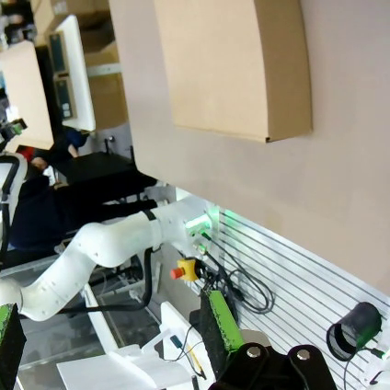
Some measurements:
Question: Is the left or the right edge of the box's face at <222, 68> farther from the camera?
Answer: left

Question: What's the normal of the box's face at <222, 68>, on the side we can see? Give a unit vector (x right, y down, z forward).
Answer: x=-0.82, y=0.23, z=-0.52

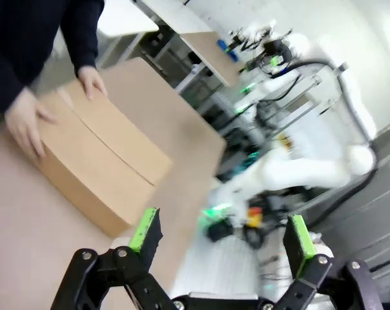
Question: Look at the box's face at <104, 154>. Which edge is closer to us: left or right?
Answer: left

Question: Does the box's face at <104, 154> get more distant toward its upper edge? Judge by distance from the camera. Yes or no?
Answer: yes

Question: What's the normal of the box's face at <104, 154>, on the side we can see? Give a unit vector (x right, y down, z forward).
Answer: x=0.63, y=-0.51, z=-0.58

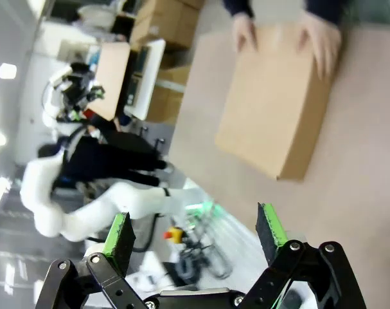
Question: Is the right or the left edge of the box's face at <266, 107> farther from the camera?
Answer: left

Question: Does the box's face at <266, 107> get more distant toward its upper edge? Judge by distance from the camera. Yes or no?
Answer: yes

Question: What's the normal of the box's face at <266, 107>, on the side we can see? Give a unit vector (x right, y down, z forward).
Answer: x=-0.82, y=-0.11, z=-0.56

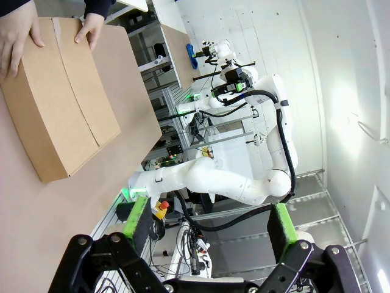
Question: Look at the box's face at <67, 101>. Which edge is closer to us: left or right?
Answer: left

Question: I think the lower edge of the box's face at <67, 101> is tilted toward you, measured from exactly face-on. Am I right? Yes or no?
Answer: yes

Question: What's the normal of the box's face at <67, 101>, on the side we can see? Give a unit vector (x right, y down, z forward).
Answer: x=0.93, y=-0.22, z=-0.28

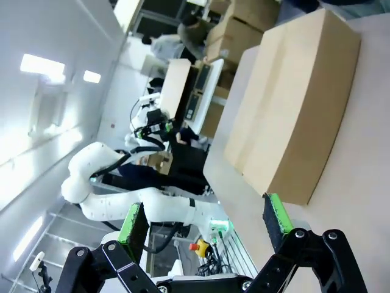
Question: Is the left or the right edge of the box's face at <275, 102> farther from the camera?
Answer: left

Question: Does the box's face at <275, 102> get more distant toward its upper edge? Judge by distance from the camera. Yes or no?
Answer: yes

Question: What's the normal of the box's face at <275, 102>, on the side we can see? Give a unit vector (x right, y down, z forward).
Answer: x=-0.93, y=-0.28, z=-0.24

